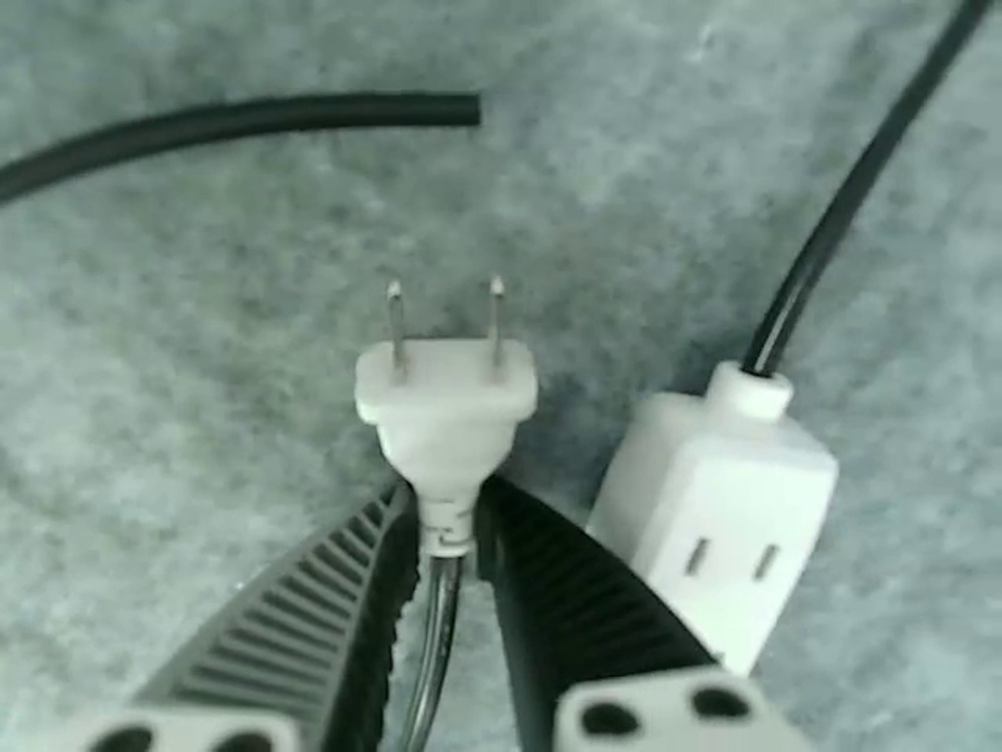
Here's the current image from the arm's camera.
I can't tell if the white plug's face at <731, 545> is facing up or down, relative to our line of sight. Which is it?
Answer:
Down
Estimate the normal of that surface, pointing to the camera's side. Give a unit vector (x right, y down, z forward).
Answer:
x=0.06, y=0.43, z=-0.90
